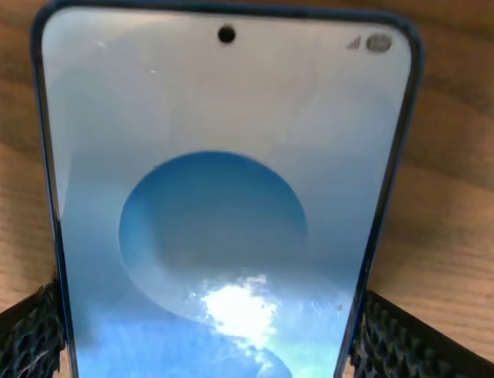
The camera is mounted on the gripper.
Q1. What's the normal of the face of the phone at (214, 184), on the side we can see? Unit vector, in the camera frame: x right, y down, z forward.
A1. (0.07, 0.34, -0.94)

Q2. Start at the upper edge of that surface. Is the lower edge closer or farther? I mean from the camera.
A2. farther

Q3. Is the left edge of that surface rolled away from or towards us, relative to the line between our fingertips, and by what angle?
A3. away by 1°

